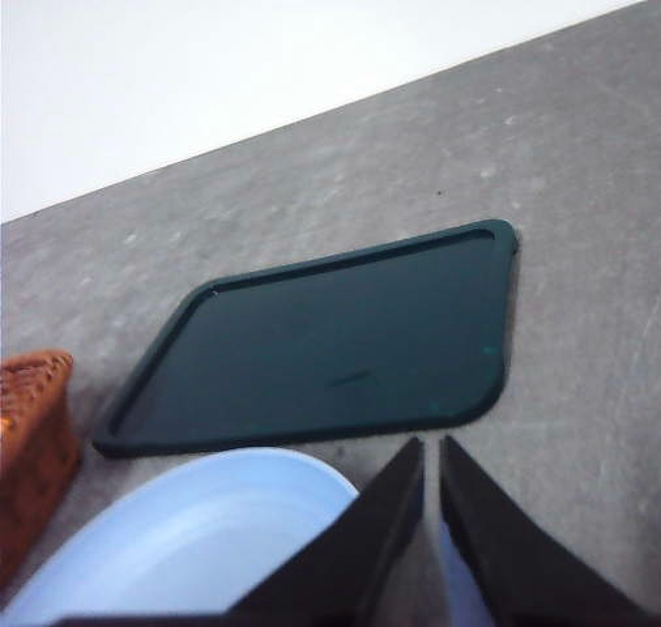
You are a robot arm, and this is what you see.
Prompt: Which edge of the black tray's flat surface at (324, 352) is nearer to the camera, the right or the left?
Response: The right edge.

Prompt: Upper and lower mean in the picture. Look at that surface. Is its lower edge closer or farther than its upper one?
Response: Closer.

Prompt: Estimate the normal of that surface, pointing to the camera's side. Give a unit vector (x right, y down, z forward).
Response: x=-0.45, y=-0.73, z=-0.52

